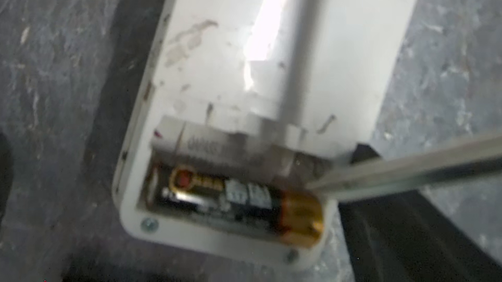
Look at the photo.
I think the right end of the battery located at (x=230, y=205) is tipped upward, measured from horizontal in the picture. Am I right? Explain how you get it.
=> Ends: right (x=324, y=229); left (x=146, y=183)
Result: nope
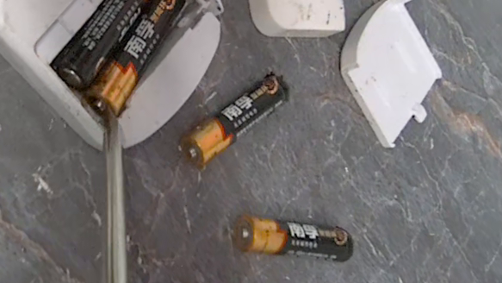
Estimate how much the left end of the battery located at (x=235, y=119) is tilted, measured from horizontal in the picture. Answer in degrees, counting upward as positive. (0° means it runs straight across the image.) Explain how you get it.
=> Ends: left (x=187, y=156); right (x=284, y=81)
Result: -37
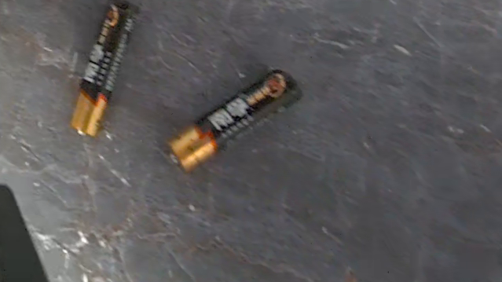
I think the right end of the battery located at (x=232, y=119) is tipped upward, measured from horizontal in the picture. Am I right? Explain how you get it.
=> Ends: right (x=293, y=78); left (x=174, y=157)
Result: yep
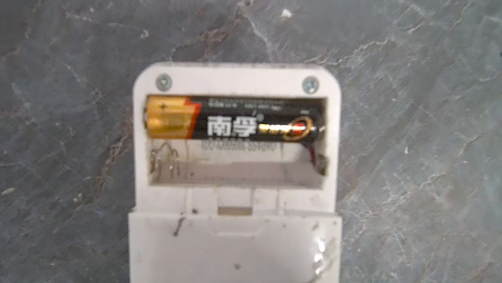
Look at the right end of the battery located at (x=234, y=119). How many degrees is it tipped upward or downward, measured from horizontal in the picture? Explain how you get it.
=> Ends: right (x=324, y=123); left (x=145, y=115)
Result: 3° downward
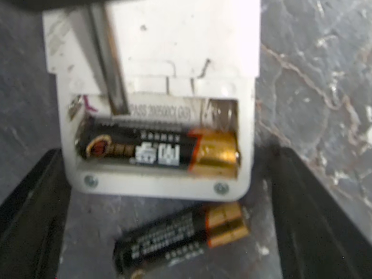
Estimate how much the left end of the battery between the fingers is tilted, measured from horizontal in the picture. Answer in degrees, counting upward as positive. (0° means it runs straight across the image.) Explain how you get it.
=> Ends: left (x=78, y=135); right (x=239, y=159)
Result: 8
